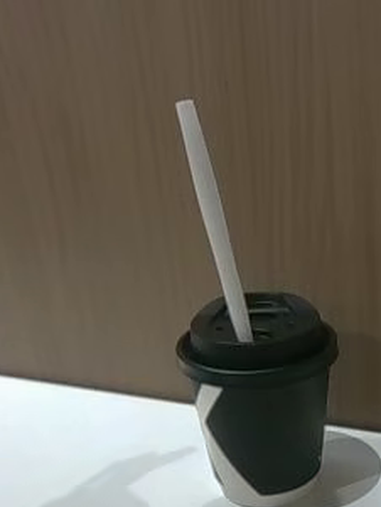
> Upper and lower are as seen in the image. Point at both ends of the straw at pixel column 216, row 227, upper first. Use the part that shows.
column 183, row 100 and column 246, row 343
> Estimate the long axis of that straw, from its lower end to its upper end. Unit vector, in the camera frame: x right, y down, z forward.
[-0.25, -0.93, -0.28]
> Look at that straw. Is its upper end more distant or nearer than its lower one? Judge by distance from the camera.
Nearer.
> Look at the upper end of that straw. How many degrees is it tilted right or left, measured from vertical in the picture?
15° left.
